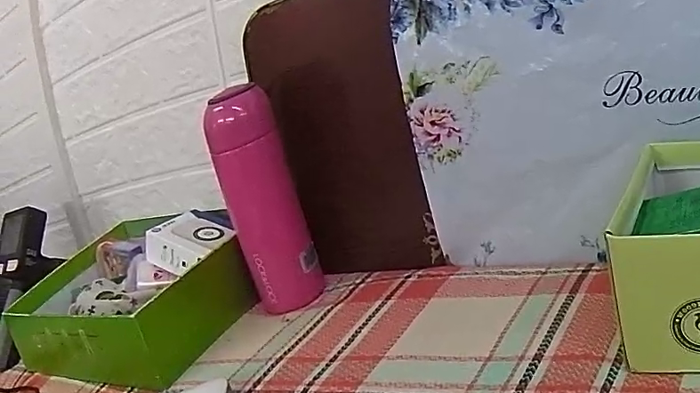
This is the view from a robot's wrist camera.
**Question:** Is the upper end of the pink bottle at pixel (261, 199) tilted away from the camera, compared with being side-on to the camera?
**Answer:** No

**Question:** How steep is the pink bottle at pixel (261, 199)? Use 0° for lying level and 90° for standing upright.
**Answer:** 89 deg

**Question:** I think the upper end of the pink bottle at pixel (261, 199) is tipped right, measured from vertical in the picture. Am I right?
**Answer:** No

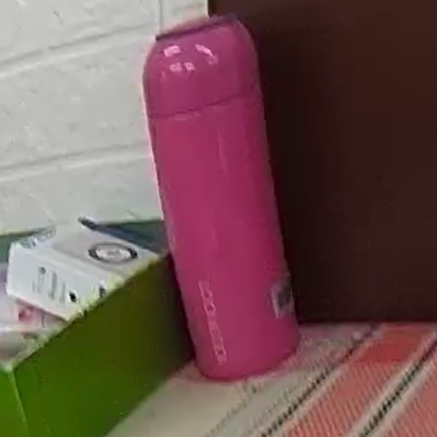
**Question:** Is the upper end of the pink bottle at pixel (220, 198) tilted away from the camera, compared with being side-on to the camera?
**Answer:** No

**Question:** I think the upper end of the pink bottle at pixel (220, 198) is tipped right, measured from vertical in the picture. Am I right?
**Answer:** No

